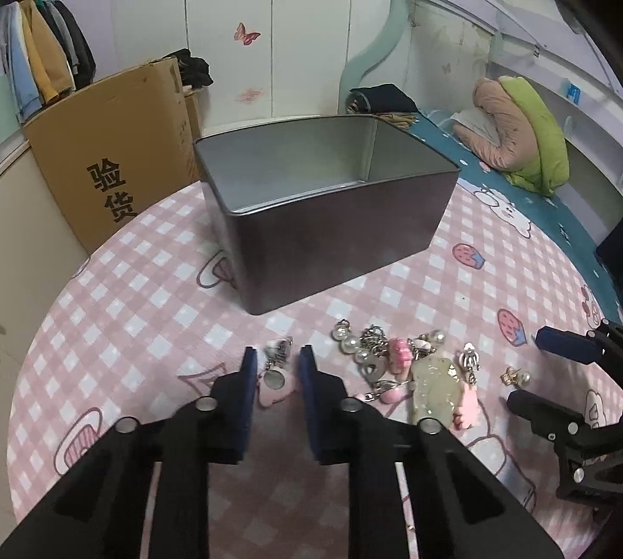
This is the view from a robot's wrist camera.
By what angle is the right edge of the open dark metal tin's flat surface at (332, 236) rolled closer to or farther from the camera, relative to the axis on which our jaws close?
23° farther from the camera
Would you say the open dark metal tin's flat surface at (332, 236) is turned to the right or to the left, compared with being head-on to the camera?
to the right
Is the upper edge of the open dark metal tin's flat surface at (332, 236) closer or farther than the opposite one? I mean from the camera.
closer
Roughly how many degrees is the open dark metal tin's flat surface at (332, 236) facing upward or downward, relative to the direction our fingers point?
37° downward
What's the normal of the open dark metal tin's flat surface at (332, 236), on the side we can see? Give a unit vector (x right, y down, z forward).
x=0.45, y=0.72, z=-0.53
